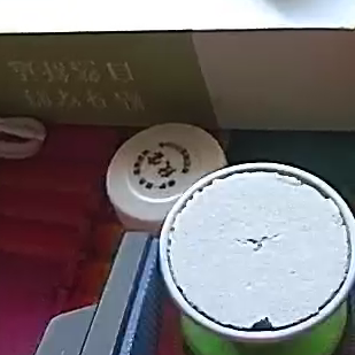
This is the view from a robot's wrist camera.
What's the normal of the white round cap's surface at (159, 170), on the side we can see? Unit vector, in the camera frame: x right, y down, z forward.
[-0.24, -0.57, -0.79]
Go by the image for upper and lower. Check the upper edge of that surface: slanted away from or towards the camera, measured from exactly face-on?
away
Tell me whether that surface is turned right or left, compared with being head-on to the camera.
left
